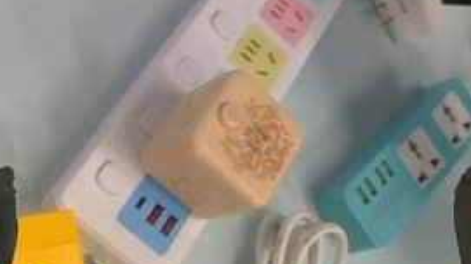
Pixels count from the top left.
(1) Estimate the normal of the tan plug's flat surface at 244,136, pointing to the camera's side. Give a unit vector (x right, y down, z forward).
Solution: [0.53, -0.21, -0.82]
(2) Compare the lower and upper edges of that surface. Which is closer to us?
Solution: The lower edge
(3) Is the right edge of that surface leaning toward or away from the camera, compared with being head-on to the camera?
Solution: Away
